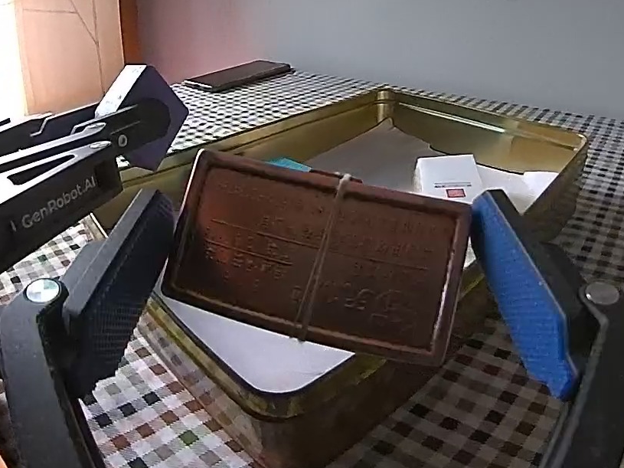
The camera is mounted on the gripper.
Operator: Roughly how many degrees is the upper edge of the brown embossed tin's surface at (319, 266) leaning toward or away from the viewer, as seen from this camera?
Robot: away by 6 degrees
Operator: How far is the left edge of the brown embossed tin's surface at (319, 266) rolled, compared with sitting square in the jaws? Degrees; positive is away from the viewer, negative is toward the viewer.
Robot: 4
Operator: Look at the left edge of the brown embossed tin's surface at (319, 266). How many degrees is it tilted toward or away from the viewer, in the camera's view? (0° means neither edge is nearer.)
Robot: away by 3 degrees
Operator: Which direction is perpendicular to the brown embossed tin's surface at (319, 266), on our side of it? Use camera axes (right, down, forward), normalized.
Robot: (-0.07, -0.17, -0.98)
